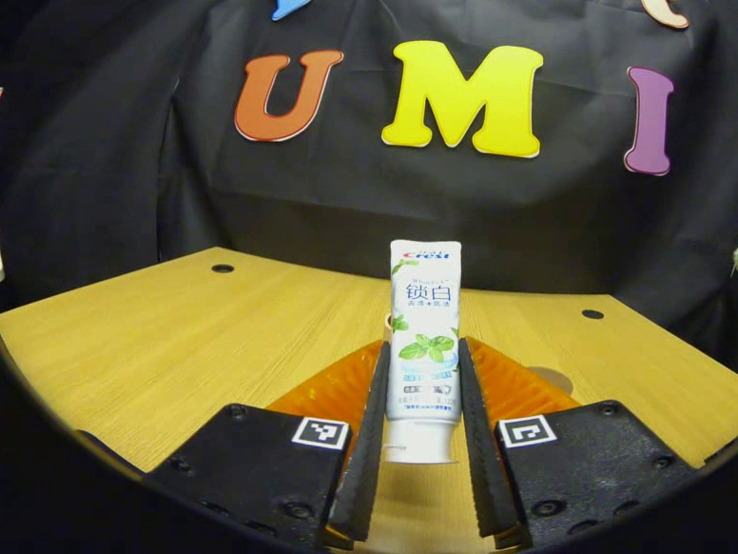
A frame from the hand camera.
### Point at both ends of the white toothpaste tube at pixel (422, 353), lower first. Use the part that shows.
(418, 463) and (425, 241)

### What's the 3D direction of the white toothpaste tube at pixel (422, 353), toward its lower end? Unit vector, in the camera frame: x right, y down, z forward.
(-0.12, 0.90, -0.42)

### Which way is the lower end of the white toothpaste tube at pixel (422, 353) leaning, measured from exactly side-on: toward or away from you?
Toward me.

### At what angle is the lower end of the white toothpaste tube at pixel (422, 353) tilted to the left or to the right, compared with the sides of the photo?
To the left by 2°.

